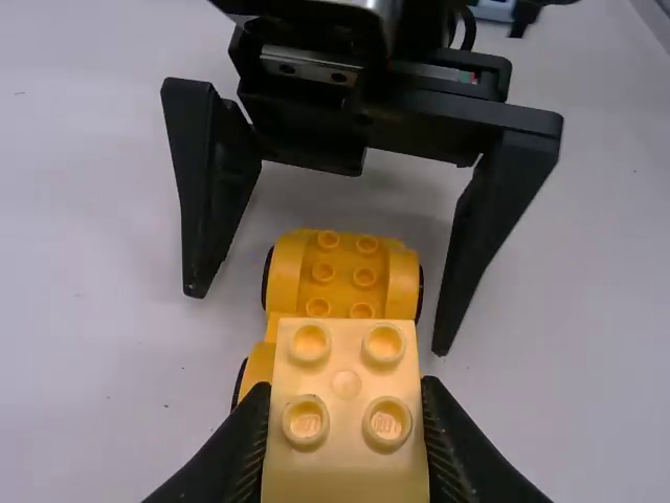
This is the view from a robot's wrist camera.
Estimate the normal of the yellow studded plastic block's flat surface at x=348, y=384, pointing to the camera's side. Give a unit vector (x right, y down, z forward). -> (0.02, -0.57, -0.82)
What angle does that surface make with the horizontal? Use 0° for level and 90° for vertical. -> 3 deg
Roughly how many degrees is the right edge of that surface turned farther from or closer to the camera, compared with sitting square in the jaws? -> Farther by 3 deg
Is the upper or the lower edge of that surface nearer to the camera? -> Lower
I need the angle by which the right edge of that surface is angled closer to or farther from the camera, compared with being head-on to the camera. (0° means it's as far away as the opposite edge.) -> Farther by 3 deg
